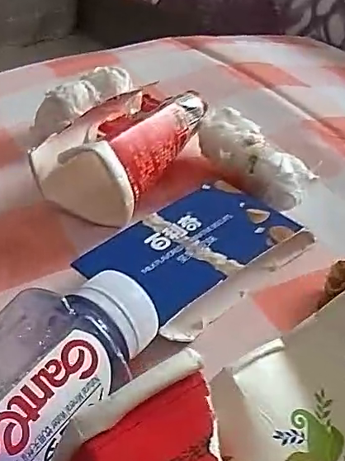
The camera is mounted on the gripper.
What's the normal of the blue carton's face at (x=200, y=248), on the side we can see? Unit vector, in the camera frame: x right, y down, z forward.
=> (0.00, -0.78, -0.63)
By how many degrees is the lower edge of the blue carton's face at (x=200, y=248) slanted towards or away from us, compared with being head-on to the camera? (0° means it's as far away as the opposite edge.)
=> 49 deg towards us
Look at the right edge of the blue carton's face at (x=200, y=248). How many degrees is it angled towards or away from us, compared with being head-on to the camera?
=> 3 deg away from us
